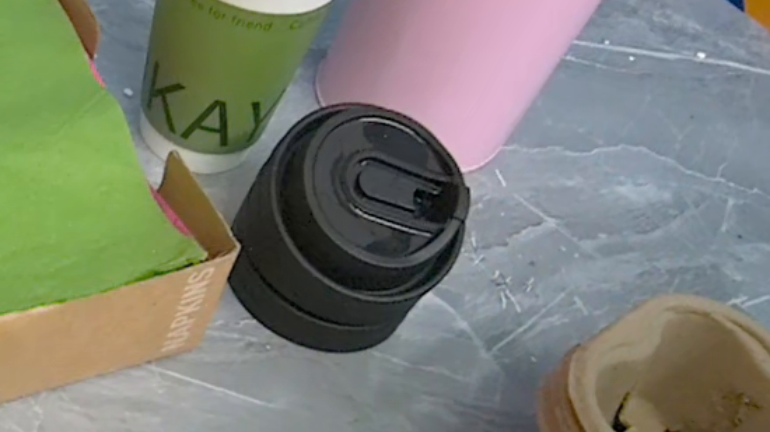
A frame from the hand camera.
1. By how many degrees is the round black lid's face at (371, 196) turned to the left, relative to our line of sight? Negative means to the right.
-27
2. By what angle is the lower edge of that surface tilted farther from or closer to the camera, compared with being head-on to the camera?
31 degrees closer to the camera.
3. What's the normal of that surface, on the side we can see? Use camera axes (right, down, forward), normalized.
(0.41, -0.45, -0.79)
